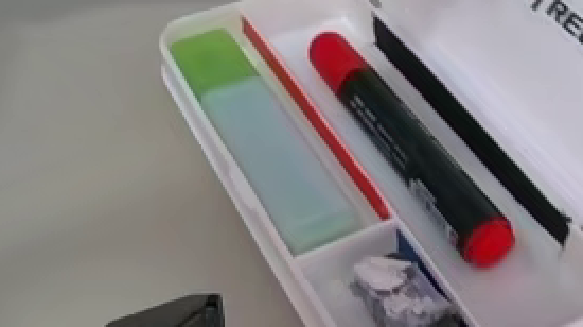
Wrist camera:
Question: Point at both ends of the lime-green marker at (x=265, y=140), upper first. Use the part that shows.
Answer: (x=194, y=30) and (x=333, y=244)

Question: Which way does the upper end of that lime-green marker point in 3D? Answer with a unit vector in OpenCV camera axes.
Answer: x=-0.43, y=-0.65, z=0.63

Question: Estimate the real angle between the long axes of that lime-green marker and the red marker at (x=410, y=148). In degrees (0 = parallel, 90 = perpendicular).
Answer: 4 degrees

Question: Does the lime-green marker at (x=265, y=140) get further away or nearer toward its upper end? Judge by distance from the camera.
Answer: Further away

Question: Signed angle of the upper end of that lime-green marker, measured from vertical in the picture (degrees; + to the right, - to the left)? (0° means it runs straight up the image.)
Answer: -33

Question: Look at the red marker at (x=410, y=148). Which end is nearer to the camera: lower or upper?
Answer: Lower

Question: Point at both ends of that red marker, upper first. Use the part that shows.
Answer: (x=316, y=37) and (x=502, y=257)

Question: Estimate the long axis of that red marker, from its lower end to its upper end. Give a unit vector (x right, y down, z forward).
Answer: x=-0.42, y=-0.60, z=0.68

